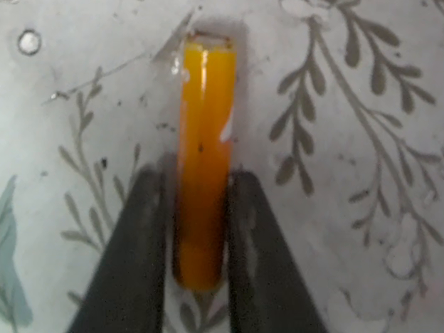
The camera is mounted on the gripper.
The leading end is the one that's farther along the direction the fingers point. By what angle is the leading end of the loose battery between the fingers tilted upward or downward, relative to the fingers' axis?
67 deg up
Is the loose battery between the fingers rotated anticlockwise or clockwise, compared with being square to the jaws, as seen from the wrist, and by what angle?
4 deg clockwise
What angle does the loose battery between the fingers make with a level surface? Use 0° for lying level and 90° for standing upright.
4 deg
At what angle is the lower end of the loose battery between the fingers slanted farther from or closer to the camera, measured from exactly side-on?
29 deg farther
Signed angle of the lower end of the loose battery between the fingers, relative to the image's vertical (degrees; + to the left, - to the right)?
4
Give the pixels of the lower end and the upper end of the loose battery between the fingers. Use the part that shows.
(195, 295) and (212, 36)
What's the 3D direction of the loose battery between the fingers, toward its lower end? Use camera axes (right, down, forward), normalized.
(-0.08, 0.87, 0.48)
